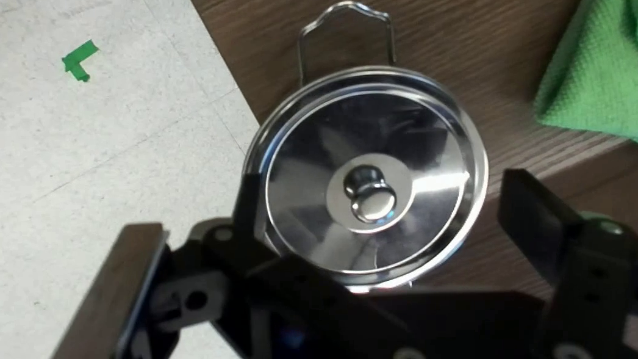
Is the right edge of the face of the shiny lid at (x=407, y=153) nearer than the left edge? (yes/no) no
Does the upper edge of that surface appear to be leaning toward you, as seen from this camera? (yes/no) yes
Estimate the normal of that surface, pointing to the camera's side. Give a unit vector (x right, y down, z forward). (0.10, 0.34, -0.94)
